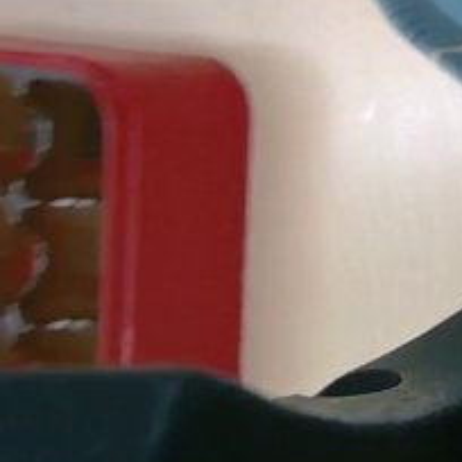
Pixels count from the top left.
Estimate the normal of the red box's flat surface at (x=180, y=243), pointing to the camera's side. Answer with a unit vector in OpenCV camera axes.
[0.79, 0.13, -0.60]
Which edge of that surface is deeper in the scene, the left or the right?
Right
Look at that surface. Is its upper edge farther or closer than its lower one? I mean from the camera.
Closer
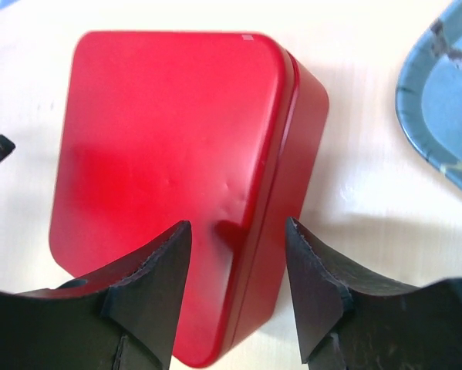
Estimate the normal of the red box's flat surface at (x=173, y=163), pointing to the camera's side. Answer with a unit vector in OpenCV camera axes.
[-0.57, -0.01, -0.82]
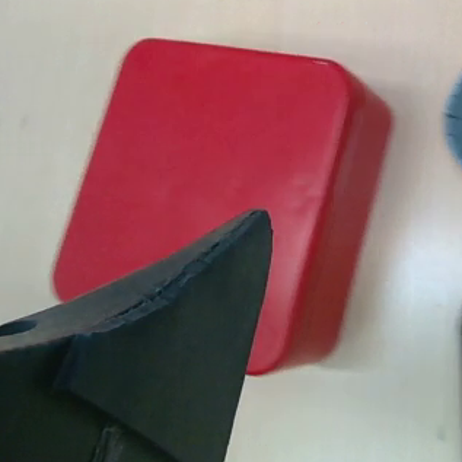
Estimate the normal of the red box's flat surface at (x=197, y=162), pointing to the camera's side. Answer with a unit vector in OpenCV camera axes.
[-0.58, -0.10, -0.81]
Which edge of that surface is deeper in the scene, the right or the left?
Left
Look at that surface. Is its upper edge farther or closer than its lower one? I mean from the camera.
Farther
